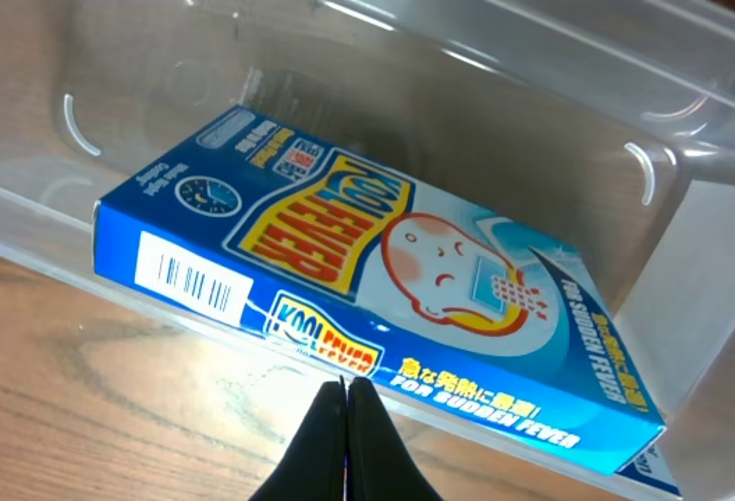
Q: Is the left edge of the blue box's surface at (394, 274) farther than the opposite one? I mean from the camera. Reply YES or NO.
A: NO
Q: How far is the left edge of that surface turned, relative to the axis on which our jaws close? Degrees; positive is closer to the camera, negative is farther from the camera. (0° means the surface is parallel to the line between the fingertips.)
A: 19
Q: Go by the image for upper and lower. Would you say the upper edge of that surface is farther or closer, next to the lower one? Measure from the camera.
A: Farther.
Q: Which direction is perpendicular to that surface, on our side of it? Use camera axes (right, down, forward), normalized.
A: (0.35, -0.74, -0.57)
